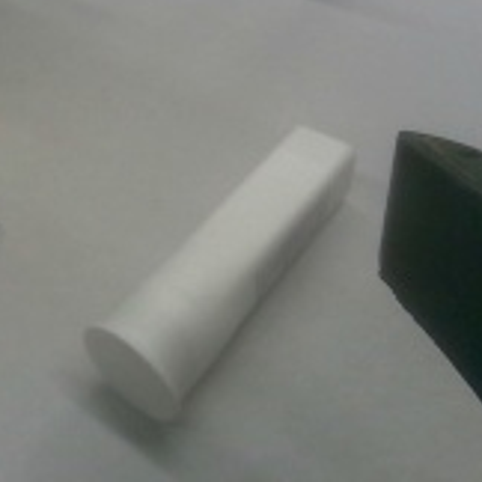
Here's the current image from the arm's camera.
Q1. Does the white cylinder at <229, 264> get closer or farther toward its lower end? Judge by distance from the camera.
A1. closer

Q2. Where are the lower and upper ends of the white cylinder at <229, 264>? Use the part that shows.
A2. <118, 395> and <336, 135>

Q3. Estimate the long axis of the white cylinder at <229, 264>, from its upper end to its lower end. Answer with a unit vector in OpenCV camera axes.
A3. [-0.53, 0.62, -0.57]

